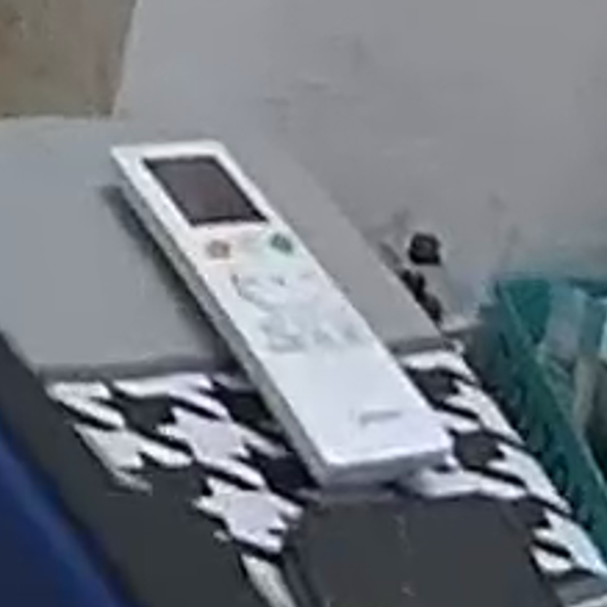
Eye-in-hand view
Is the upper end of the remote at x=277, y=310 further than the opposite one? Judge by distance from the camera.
yes

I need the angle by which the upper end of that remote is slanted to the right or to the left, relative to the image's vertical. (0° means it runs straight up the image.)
to the left by 38°

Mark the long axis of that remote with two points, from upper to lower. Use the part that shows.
x=134, y=131 and x=412, y=492

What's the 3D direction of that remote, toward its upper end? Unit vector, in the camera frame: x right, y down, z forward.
(-0.49, -0.56, 0.67)

